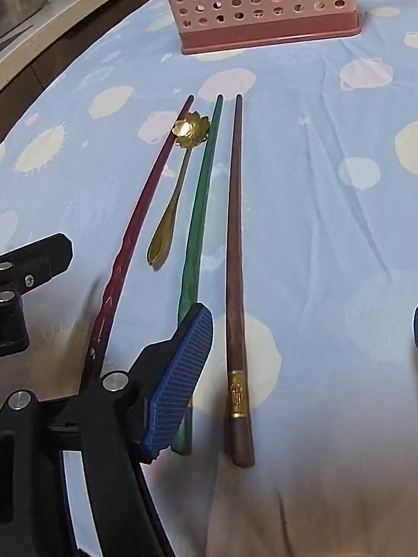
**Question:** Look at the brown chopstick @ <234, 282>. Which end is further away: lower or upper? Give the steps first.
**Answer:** Ends: upper <239, 95>; lower <244, 467>
Axis, lower to upper (right, down, forward): (0.04, -0.87, 0.49)
Result: upper

